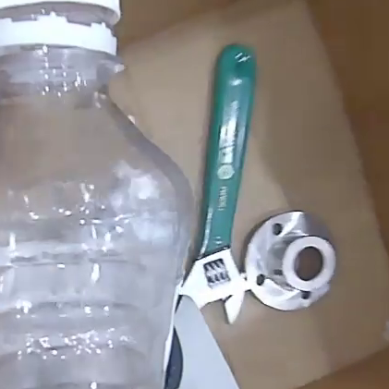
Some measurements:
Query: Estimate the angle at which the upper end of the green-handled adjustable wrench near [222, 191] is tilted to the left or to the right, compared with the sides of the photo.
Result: right by 6 degrees
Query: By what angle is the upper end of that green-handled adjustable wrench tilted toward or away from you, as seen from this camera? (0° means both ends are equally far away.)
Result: away by 8 degrees
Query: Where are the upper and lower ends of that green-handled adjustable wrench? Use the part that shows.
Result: [236, 44] and [208, 319]
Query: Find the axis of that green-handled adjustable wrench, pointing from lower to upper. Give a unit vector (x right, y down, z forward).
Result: (0.07, -0.99, 0.12)
